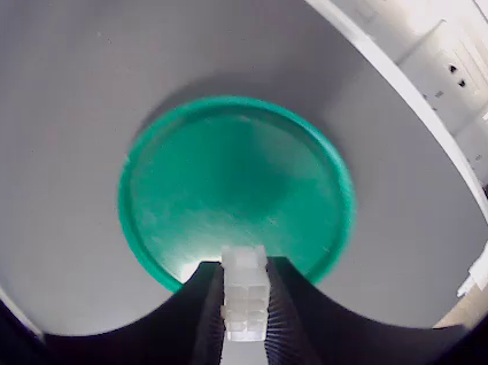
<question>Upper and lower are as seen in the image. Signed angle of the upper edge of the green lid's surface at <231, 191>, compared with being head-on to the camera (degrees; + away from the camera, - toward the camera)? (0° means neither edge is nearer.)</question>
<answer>-15</answer>
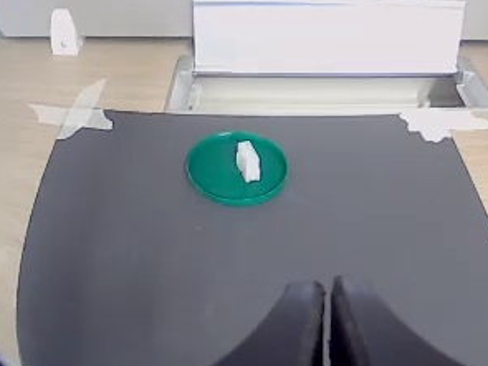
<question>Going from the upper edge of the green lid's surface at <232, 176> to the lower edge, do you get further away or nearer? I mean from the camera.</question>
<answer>nearer</answer>
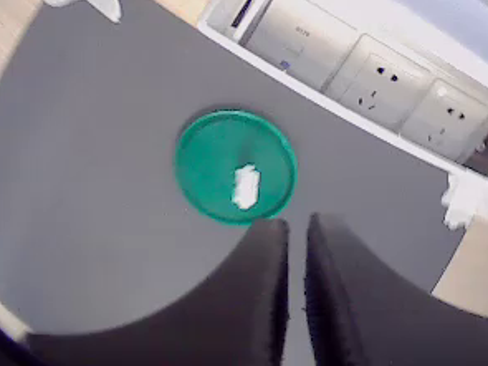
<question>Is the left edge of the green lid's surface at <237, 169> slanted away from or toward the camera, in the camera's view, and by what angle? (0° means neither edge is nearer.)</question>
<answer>toward the camera by 7°</answer>
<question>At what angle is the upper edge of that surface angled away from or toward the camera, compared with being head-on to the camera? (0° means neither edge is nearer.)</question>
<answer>0°</answer>
